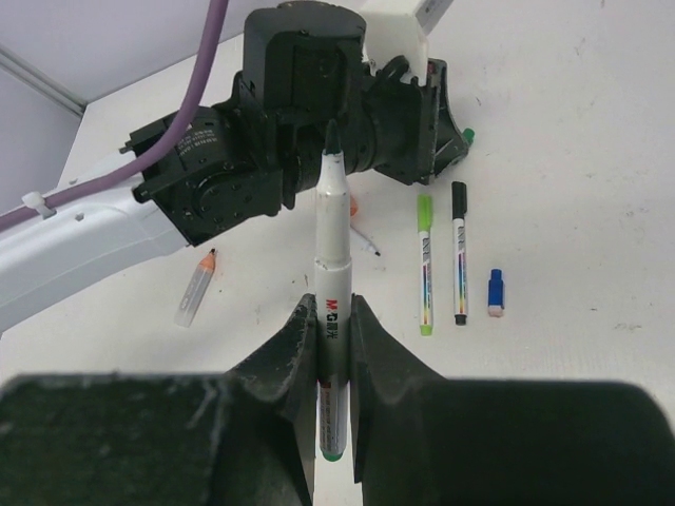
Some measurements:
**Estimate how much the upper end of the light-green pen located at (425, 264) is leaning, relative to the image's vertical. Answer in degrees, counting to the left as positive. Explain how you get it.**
Ends: upper (424, 194); lower (426, 335)
Result: 1

